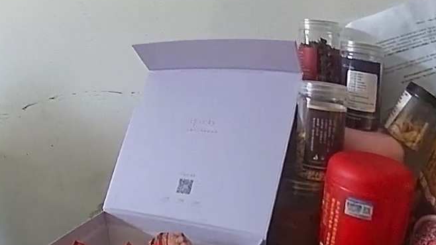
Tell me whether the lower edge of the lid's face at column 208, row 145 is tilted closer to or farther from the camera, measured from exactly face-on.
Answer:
Closer
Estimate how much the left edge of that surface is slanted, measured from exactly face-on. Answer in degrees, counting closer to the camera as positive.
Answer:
-22
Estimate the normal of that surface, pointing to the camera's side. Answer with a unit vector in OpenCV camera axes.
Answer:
(-0.32, -0.47, -0.82)
